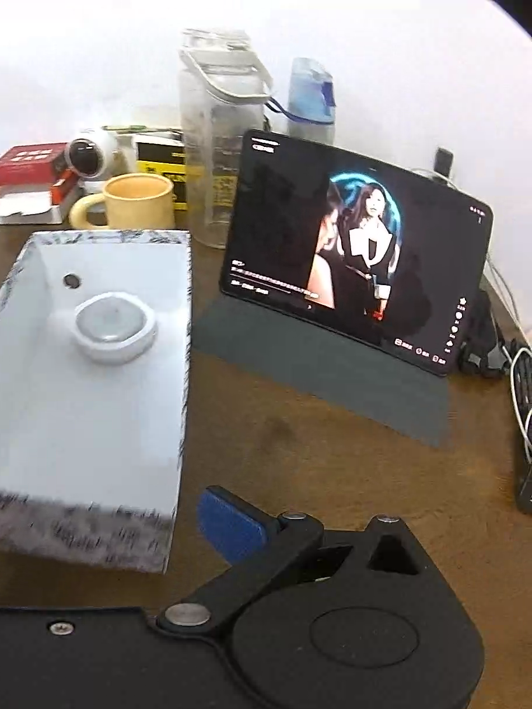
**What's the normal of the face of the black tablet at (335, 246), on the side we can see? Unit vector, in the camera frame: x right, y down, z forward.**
[-0.21, 0.28, -0.94]

